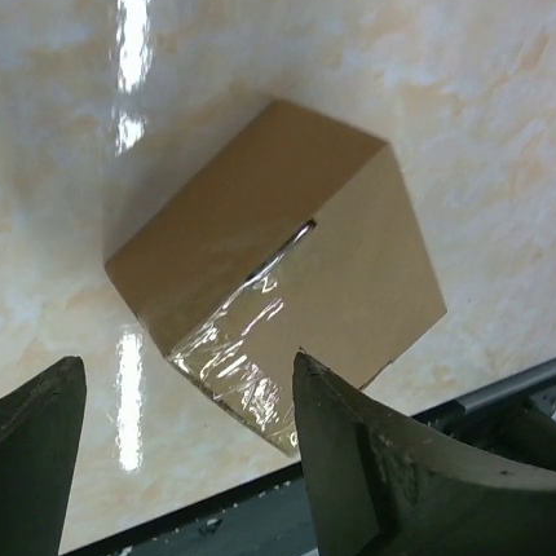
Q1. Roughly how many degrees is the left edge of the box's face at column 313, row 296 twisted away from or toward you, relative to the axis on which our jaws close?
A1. 28 deg toward.

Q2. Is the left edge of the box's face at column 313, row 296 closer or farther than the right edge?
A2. Closer.

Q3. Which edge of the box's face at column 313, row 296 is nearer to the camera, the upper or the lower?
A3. Upper.

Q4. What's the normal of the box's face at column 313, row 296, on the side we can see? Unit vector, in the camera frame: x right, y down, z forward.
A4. x=0.58, y=0.47, z=-0.66

